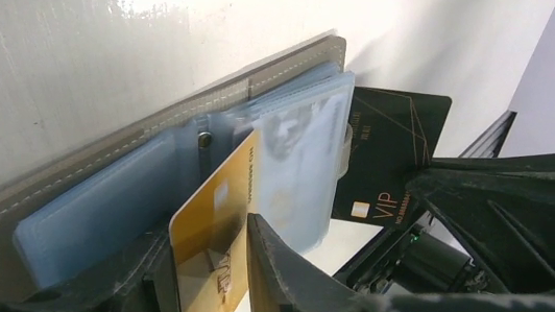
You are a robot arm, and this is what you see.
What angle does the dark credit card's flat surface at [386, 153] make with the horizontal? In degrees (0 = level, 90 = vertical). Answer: 60 deg
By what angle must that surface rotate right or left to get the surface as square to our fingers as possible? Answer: turn it 17 deg right
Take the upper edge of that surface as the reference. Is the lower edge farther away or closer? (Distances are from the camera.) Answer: farther away
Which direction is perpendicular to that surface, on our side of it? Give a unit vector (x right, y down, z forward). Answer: x=-0.19, y=0.54, z=-0.82
